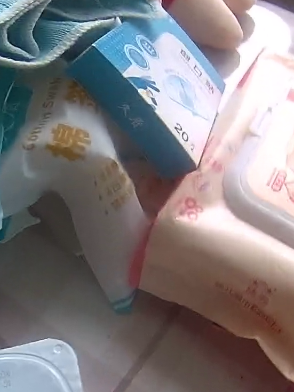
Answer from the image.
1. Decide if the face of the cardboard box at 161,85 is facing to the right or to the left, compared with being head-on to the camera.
To the right.
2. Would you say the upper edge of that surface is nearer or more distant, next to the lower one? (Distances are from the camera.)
More distant.
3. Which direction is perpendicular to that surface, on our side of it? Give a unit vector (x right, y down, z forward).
[0.71, -0.37, -0.60]
